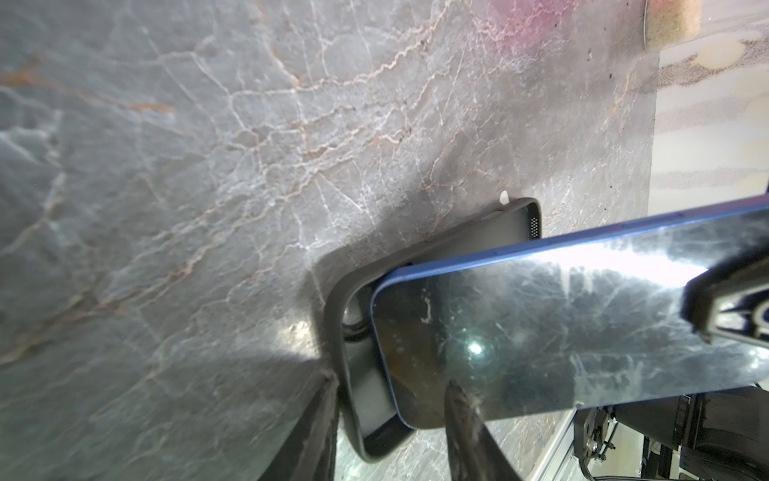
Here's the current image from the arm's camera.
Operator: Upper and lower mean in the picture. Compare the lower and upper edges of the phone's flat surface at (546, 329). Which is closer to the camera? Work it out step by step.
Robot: Normal (right, down, forward): [-0.06, 0.29, -0.95]
Result: Upper
